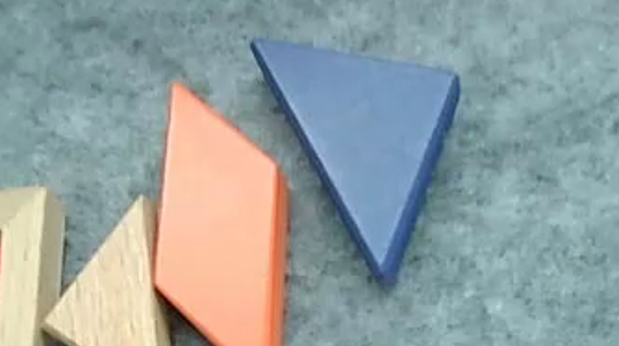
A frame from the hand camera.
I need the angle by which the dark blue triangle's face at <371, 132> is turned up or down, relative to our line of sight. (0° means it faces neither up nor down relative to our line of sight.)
36 degrees up
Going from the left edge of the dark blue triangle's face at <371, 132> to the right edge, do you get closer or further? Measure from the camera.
closer
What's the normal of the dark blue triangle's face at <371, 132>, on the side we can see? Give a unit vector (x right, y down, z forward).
(-0.21, -0.55, -0.81)
